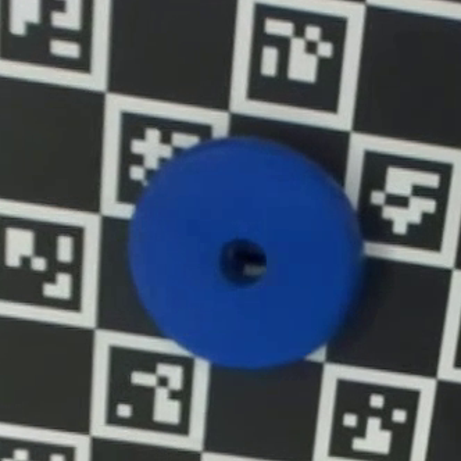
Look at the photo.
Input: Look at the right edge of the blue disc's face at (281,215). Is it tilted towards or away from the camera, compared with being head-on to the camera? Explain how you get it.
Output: Normal (right, down, forward): [-0.23, 0.12, -0.97]
Result: towards
